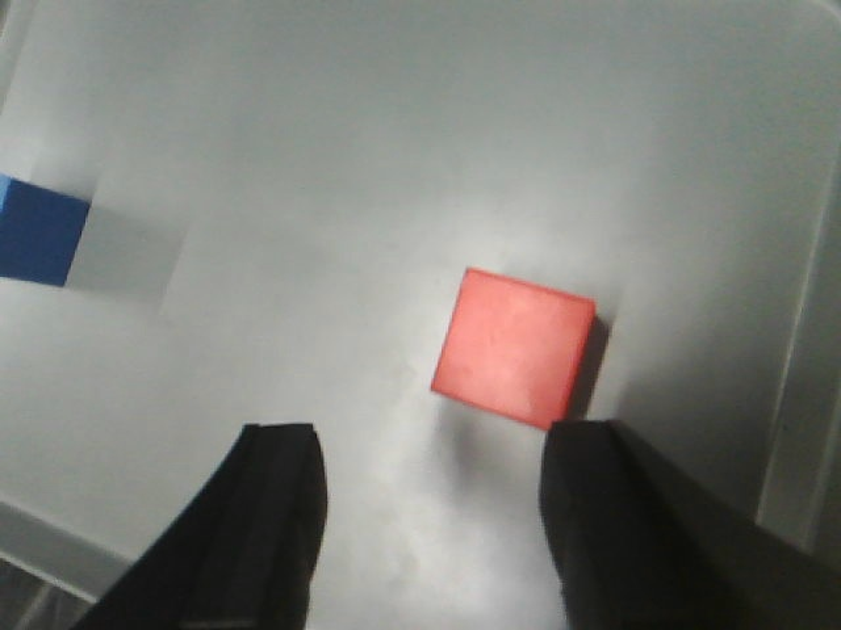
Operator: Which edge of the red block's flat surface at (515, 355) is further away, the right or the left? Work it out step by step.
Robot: Normal (right, down, forward): x=-0.32, y=-0.19, z=-0.93
Result: The left edge.
